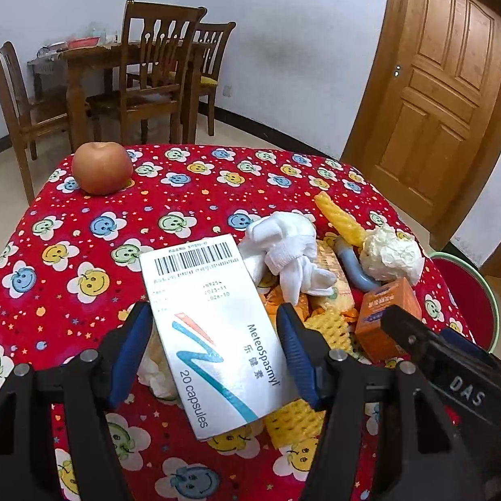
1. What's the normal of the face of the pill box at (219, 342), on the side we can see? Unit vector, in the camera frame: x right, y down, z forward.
[0.25, -0.50, -0.83]
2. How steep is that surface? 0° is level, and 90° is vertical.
12°
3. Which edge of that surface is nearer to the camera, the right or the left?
left
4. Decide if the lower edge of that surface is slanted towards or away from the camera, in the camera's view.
towards
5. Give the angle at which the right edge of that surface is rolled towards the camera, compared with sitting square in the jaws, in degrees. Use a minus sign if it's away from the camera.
-7
